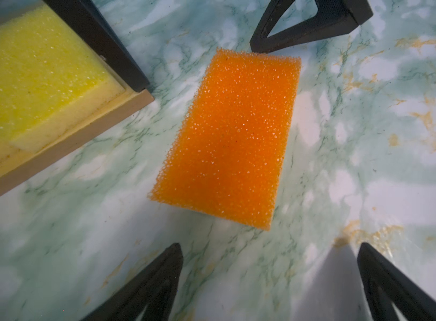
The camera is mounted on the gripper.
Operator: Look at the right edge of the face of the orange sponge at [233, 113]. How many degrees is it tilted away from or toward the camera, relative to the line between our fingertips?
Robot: Away by 7°
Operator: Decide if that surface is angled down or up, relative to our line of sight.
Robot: Up
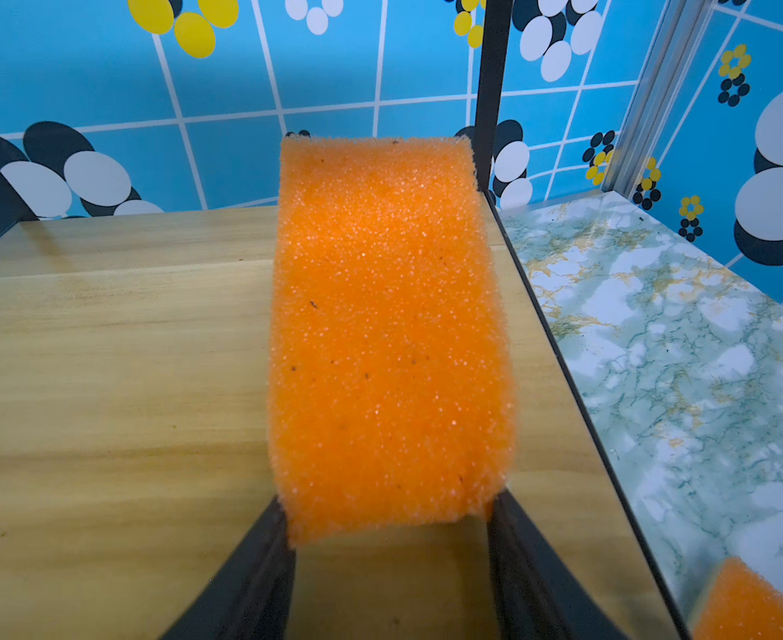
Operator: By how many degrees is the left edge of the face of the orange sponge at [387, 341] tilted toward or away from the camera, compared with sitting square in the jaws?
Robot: Toward by 5°
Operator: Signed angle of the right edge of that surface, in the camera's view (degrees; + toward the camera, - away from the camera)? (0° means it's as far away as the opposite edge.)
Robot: -5
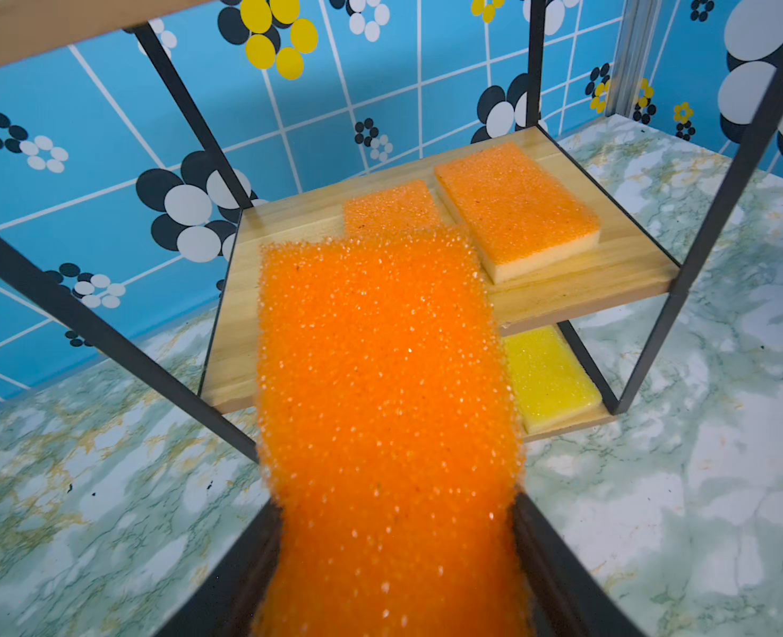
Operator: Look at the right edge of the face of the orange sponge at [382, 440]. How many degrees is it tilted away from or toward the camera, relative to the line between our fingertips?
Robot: Away by 1°
